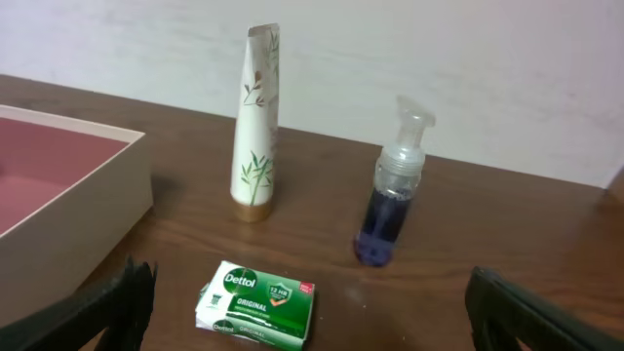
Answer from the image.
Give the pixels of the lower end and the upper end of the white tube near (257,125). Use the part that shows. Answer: (249,221) and (265,22)
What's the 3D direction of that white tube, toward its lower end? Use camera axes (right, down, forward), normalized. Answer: (-0.15, 0.88, 0.44)
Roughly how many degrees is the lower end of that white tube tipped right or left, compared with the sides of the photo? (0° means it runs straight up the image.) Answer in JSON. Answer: {"direction": "left", "degrees": 5}
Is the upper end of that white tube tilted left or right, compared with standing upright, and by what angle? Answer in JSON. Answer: {"direction": "none", "degrees": 0}
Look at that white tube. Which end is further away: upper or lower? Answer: Lower
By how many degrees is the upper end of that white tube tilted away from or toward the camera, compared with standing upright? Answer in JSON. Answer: {"direction": "away", "degrees": 5}
